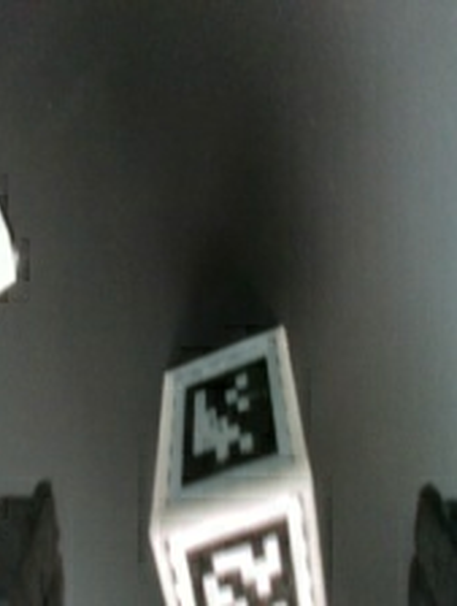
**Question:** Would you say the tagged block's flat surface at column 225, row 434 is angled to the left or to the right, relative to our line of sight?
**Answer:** Left

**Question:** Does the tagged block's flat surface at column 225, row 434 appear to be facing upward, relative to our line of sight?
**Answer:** Yes

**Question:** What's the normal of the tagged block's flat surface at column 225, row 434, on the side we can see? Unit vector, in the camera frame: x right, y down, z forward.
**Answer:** [-0.22, -0.86, -0.46]

